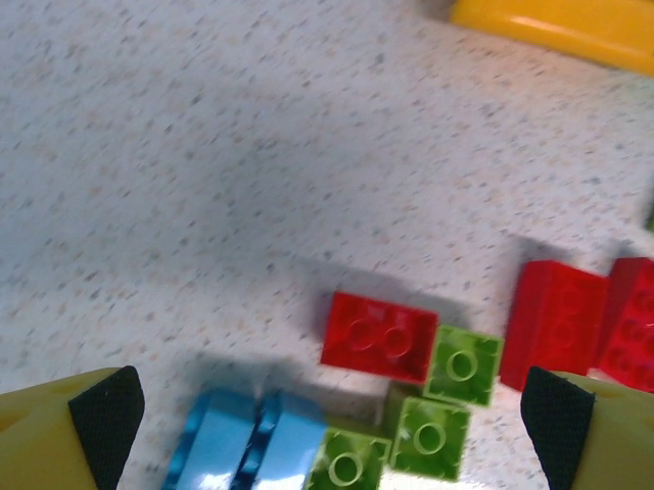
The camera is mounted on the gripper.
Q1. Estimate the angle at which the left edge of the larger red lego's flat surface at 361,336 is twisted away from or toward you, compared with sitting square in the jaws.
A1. 13° toward me

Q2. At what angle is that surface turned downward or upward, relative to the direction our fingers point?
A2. 32° upward

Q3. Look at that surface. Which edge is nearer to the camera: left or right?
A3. the left edge

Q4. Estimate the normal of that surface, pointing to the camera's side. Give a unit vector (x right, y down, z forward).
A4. x=0.20, y=-0.09, z=-0.98

